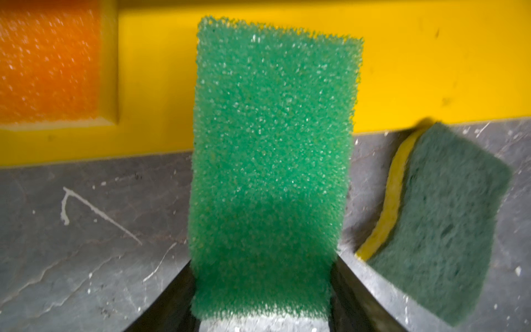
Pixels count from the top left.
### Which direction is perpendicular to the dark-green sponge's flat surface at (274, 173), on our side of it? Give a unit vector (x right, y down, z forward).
x=0.09, y=0.07, z=-0.99

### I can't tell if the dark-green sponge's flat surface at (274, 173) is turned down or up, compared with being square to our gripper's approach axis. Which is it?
up

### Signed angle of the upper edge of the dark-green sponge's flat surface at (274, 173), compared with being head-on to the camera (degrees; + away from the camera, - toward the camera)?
-6

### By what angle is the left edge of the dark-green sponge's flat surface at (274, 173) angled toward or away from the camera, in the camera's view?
toward by 8 degrees

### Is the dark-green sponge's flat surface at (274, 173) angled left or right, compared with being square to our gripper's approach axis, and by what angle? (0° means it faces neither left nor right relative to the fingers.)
right by 5 degrees

